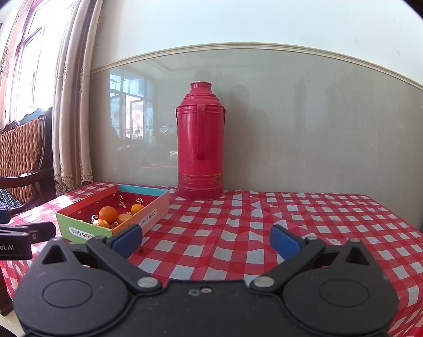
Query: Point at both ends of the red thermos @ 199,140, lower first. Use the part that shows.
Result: 201,199 and 198,81
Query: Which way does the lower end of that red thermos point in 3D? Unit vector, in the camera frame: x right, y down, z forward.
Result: x=0.01, y=0.98, z=0.20
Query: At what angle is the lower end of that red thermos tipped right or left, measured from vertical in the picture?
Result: 1° right.
